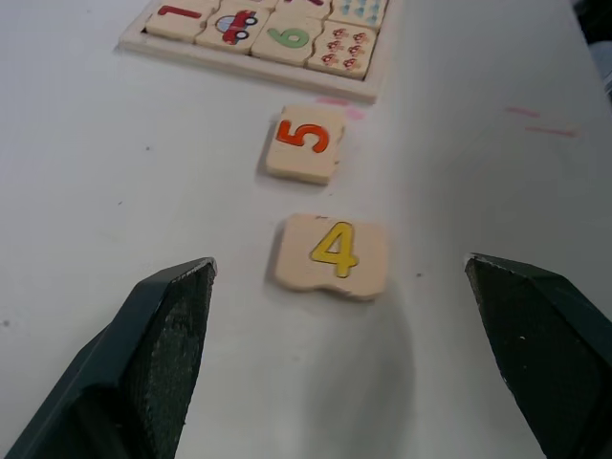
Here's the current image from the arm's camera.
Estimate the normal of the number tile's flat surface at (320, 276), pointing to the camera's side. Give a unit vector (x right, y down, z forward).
x=0.01, y=-0.51, z=-0.86
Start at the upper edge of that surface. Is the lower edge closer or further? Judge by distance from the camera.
closer
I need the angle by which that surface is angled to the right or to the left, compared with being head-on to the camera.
3° right
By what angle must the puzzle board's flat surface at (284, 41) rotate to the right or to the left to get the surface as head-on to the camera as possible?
turn it 4° left
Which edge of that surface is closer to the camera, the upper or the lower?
lower
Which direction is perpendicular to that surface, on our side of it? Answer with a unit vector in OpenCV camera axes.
x=0.08, y=-0.45, z=-0.89
